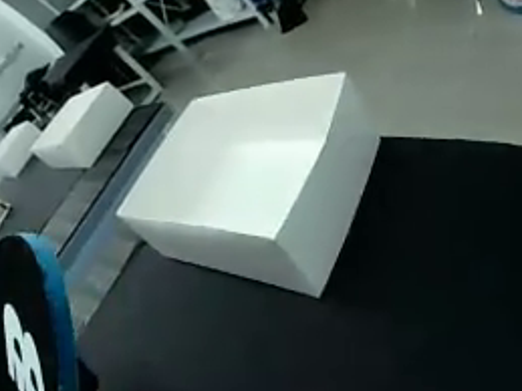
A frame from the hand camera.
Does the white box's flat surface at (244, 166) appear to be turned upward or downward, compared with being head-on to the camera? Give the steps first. Normal (right, down, forward): (-0.50, -0.62, -0.60)
Result: Upward
